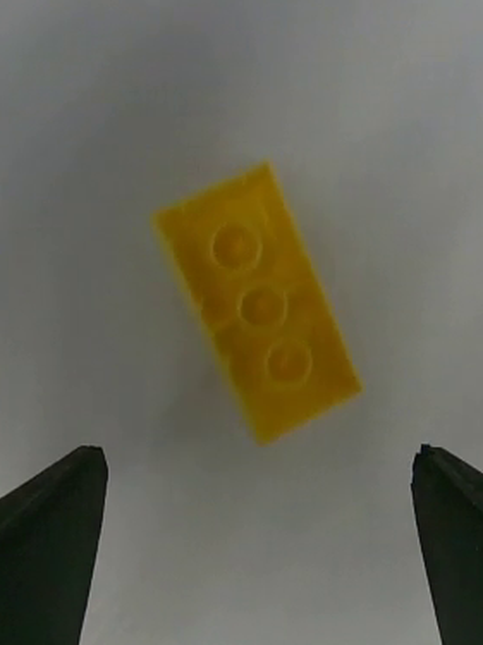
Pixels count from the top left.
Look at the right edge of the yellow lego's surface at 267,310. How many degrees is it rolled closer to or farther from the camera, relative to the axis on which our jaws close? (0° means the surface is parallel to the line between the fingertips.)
farther by 13°
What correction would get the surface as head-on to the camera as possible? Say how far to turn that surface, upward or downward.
turn it up by 6°
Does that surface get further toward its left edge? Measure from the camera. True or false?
false
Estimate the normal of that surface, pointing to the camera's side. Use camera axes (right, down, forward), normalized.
(0.20, 0.12, -0.97)
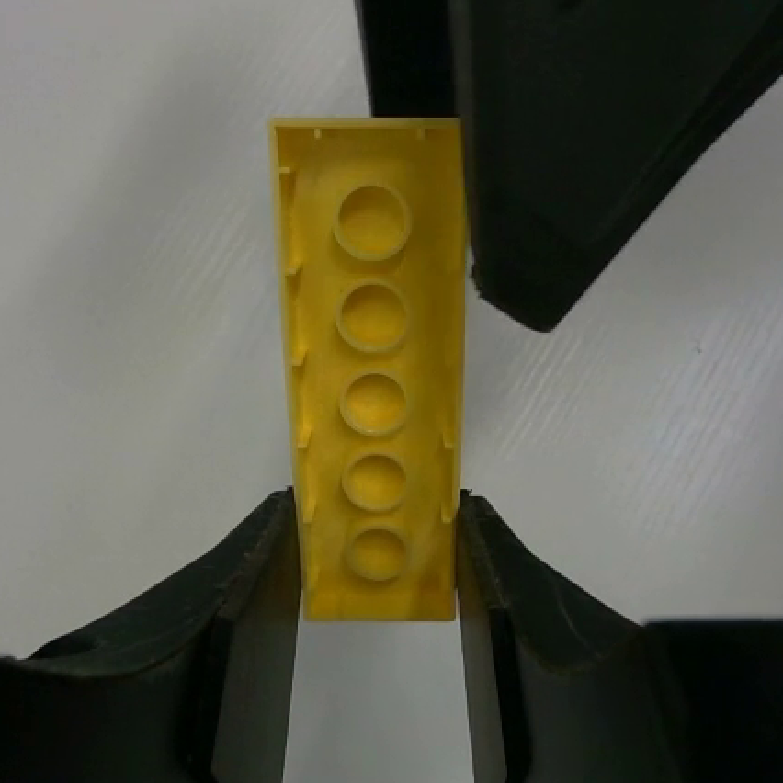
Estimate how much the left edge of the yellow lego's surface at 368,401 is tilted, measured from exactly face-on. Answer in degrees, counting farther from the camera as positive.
0
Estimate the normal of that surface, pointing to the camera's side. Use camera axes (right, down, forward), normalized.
(0.02, 0.30, -0.95)
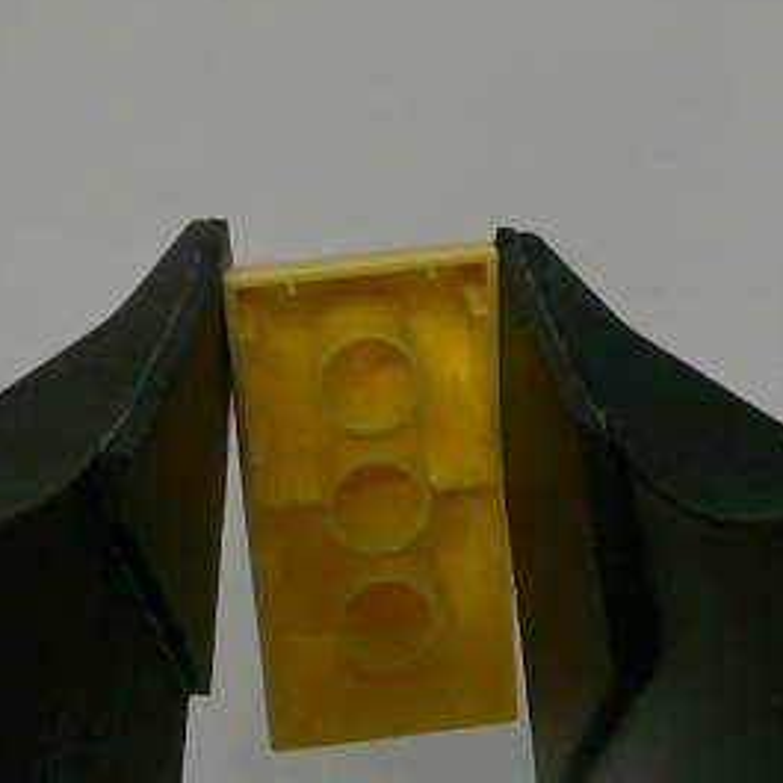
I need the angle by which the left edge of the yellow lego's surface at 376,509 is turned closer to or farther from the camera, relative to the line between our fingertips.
closer by 6°
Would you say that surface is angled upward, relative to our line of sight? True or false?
false
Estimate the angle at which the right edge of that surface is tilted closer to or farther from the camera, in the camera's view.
farther by 6°
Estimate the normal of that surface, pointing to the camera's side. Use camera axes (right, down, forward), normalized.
(0.11, 0.15, -0.98)
